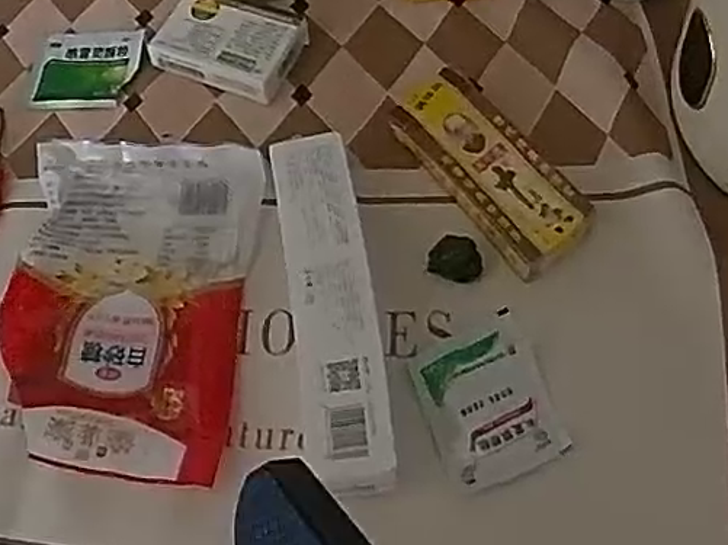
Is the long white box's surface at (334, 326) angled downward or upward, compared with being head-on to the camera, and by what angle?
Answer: 29 degrees up
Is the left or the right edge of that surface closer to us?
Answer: Right
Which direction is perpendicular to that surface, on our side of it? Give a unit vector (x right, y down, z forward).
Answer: (-0.23, -0.51, -0.83)
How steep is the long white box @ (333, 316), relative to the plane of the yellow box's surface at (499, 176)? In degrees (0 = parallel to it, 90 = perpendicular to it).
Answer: 3 degrees
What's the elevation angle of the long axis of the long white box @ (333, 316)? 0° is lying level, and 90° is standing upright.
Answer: 3 degrees
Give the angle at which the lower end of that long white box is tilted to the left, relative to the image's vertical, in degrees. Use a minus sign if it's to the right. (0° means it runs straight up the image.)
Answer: -8
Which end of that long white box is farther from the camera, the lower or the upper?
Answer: Upper
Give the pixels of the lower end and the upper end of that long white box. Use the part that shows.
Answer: (352, 497) and (301, 137)
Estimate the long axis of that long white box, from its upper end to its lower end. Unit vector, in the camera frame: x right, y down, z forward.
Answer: (0.17, 0.82, -0.55)
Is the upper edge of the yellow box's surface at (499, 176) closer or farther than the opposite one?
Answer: Farther
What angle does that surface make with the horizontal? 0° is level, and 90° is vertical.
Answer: 1 degree
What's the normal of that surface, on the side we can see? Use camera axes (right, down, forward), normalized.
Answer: (-0.03, -0.51, -0.86)
